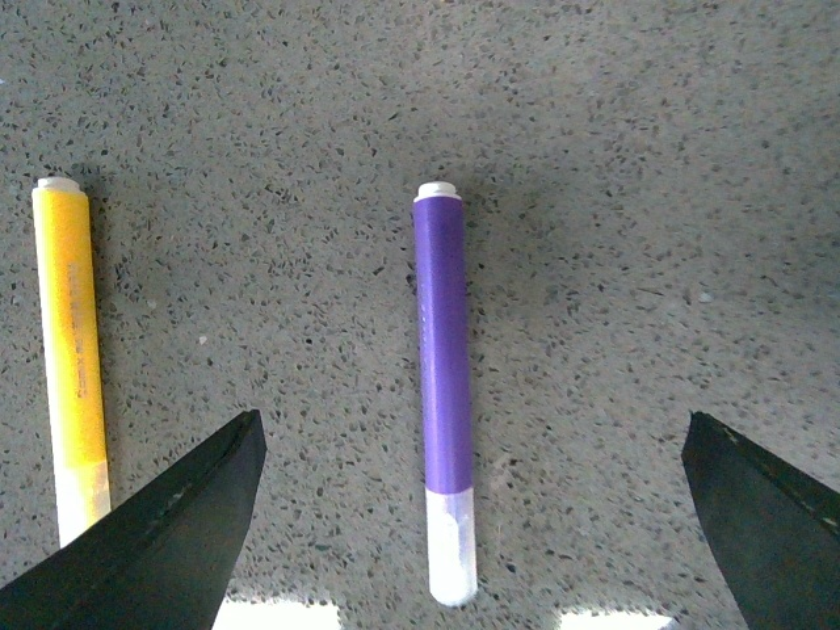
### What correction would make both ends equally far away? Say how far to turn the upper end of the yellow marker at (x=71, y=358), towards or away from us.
Turn it 1° away from us.

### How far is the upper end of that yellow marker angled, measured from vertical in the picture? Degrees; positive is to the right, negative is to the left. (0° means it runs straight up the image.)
-5

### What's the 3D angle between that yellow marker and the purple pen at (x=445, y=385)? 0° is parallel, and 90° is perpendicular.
3°.

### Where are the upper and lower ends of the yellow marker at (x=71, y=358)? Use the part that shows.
(x=54, y=177) and (x=88, y=539)

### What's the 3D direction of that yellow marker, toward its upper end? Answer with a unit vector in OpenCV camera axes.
x=-0.09, y=-1.00, z=0.01

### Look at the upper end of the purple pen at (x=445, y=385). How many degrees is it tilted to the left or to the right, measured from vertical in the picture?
2° left.

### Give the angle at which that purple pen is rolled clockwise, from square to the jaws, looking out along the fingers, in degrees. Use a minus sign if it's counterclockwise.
-4

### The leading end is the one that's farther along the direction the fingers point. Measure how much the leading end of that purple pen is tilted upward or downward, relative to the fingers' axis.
59° up.

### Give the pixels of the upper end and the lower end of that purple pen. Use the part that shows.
(x=438, y=182) and (x=453, y=605)

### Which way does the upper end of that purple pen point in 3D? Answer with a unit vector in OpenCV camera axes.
x=-0.04, y=-1.00, z=0.02

